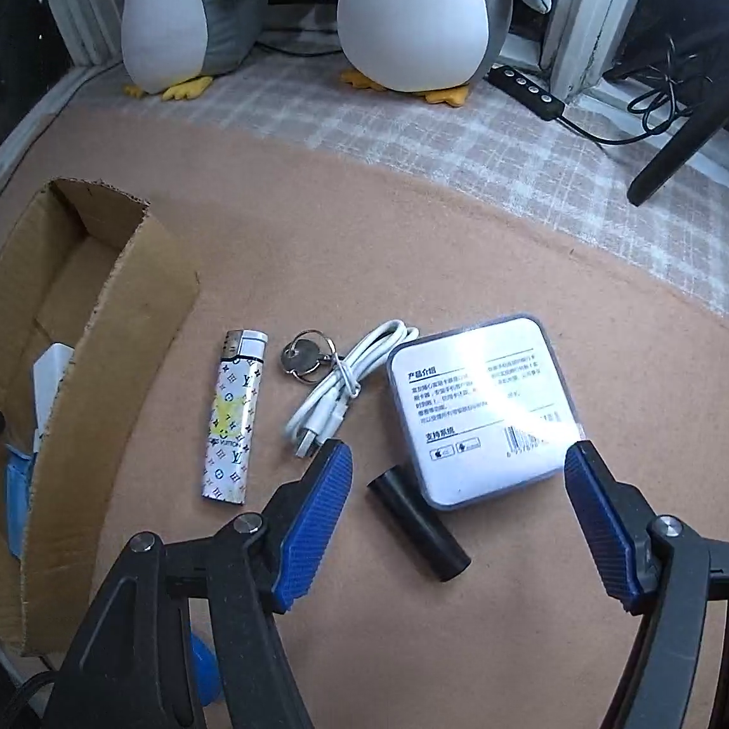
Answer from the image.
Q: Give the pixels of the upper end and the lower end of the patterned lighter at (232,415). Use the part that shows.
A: (248,328) and (222,502)
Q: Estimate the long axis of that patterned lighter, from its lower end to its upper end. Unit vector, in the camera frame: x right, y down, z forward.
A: (0.11, -0.95, 0.29)
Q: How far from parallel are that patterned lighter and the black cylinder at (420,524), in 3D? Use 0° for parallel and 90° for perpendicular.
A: 38°.
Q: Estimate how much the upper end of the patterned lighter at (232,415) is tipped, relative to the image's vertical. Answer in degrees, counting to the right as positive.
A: 9
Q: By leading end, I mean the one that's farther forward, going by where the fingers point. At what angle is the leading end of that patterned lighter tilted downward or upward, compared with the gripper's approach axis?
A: Up by 54°.
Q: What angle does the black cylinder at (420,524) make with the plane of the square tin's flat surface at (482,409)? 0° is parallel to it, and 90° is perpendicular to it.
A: 0°.
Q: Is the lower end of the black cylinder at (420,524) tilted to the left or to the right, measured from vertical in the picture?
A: Right.
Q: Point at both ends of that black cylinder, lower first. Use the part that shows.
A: (459,575) and (383,472)
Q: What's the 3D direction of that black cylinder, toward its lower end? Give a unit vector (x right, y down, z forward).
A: (0.52, 0.80, -0.31)
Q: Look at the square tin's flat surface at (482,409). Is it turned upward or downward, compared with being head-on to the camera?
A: Up.
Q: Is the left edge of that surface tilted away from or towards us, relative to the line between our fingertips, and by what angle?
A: Towards by 4°.
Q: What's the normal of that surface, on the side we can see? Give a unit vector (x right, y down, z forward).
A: (-0.14, -0.29, -0.95)
